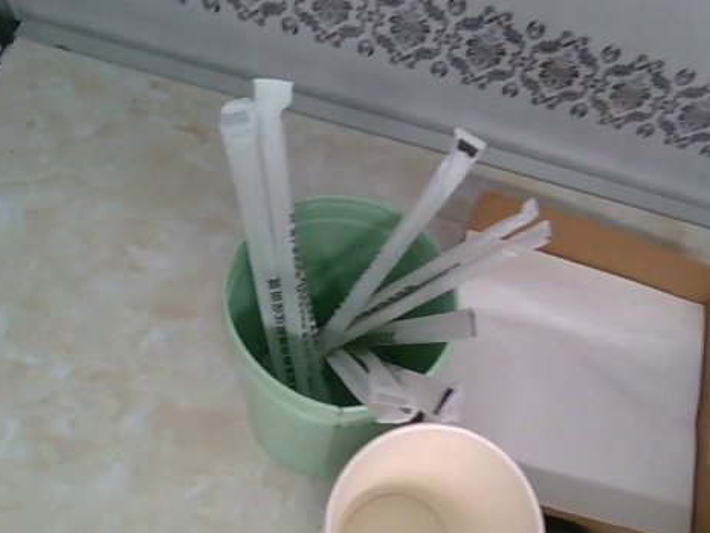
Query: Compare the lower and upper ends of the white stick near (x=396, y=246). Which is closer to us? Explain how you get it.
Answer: Ends: upper (x=477, y=137); lower (x=319, y=349)
Axis, lower to upper (right, down, forward): (0.49, -0.69, -0.53)
Result: upper
